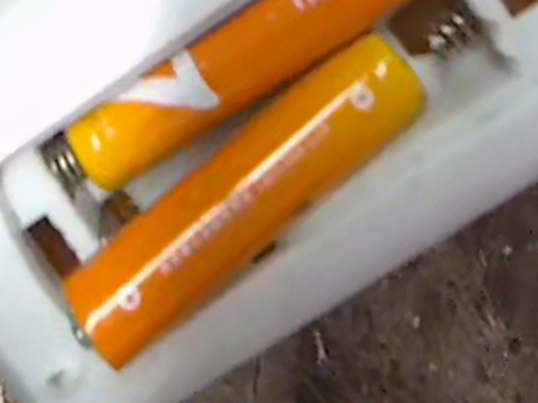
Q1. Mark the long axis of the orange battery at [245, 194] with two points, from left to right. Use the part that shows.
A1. [87, 338] and [402, 52]

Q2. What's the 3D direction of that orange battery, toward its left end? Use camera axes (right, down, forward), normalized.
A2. [-0.76, 0.64, 0.04]

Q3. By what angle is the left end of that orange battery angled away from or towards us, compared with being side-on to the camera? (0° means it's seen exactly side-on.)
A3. away by 3 degrees

